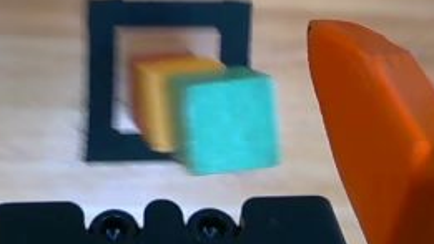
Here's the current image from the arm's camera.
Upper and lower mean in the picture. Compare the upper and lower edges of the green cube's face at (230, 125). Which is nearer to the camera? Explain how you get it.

Normal (right, down, forward): (0.32, 0.22, -0.92)
Result: upper

